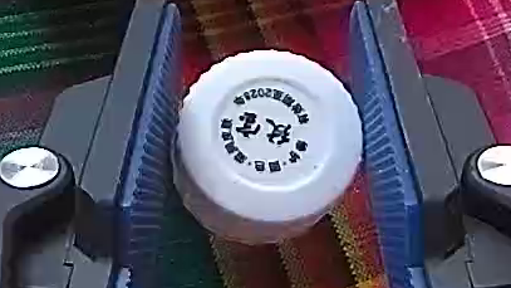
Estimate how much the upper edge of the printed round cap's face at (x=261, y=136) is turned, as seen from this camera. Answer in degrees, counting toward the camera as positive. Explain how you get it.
Normal (right, down, forward): x=0.06, y=-0.24, z=-0.97
Result: -14

